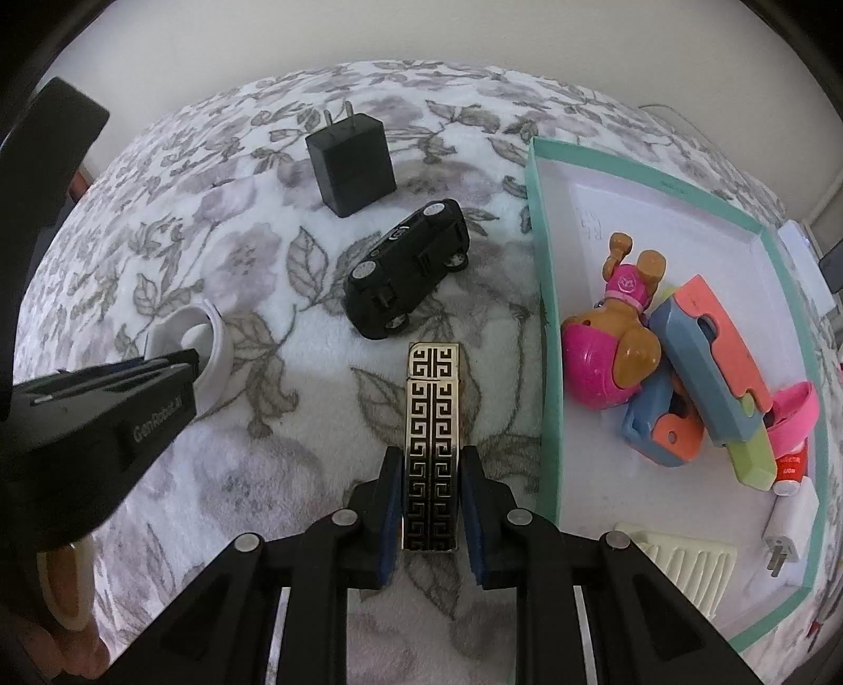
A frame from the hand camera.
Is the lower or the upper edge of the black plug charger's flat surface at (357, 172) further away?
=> lower
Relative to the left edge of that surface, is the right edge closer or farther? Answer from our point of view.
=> farther
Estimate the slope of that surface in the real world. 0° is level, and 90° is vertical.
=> 83 degrees
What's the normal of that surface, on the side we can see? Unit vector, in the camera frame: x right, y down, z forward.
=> (0.58, 0.67, -0.46)
